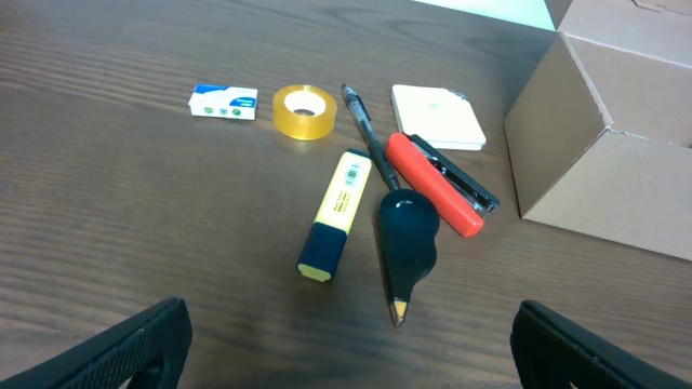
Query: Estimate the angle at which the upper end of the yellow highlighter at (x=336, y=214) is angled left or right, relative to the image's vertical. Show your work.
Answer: Ends: upper (x=358, y=150); lower (x=313, y=278)
Result: 19 degrees right
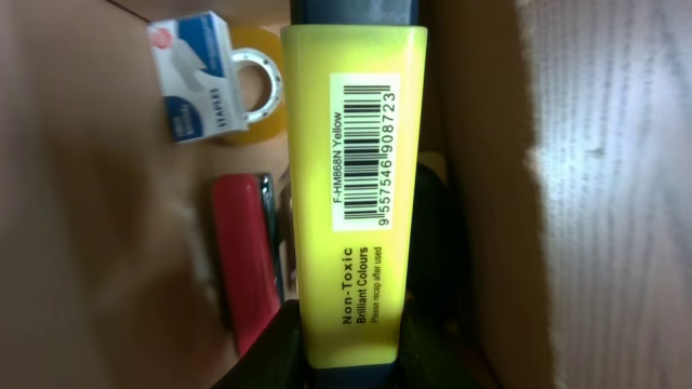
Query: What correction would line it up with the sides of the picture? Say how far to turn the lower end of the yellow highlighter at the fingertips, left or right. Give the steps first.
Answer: Ends: lower (x=349, y=387); upper (x=354, y=0)
Result: turn it 1 degree right
